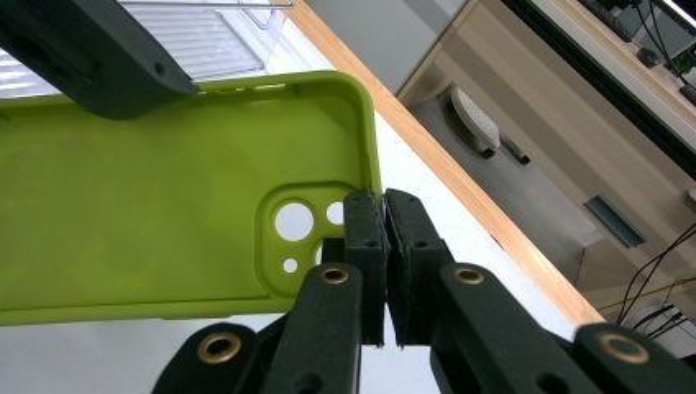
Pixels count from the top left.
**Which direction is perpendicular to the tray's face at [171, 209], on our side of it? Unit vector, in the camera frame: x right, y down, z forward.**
(-0.04, -0.23, -0.97)

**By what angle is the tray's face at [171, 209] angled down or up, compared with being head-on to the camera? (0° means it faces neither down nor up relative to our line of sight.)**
13 degrees up.

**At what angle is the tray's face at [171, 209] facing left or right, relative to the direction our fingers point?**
3 degrees left.

